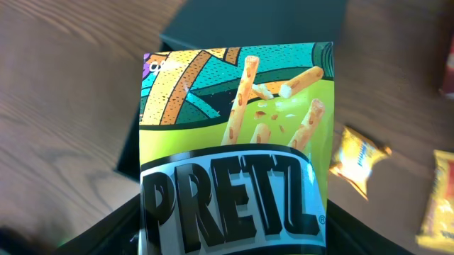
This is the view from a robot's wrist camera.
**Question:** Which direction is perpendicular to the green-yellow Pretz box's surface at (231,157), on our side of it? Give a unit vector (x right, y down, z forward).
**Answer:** [-0.06, -0.35, -0.93]

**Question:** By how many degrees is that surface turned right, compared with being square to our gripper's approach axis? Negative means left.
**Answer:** -6

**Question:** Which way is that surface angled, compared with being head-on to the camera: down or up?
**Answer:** Up.

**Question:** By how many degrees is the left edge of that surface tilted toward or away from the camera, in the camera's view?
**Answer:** Away by 3°.

